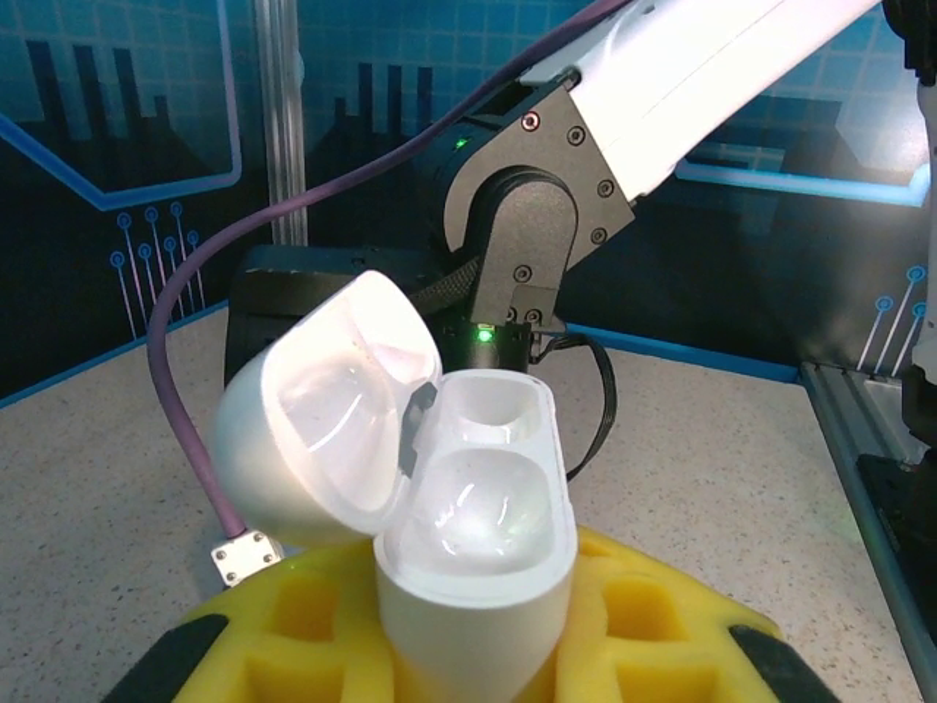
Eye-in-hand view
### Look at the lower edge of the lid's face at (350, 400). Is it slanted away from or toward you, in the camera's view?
toward

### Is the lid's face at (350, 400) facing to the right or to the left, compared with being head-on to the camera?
right

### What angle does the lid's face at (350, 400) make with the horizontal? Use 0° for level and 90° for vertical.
52 degrees

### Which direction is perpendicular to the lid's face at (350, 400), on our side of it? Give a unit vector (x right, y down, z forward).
(0.82, -0.47, -0.31)

